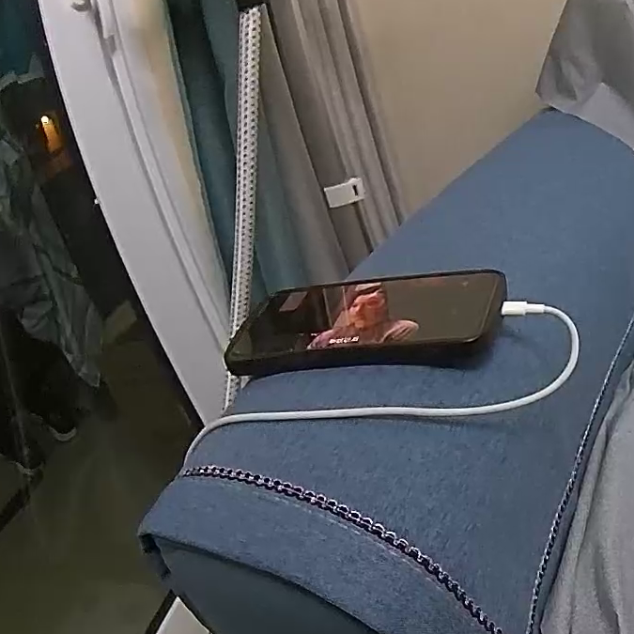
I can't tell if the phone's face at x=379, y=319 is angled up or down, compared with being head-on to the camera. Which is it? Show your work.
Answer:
Normal (right, down, forward): (-0.30, -0.83, -0.47)
Result: up
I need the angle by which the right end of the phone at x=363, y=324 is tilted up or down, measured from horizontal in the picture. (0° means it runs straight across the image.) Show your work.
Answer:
Ends: right x=506, y=313; left x=222, y=341
Result: up by 6°
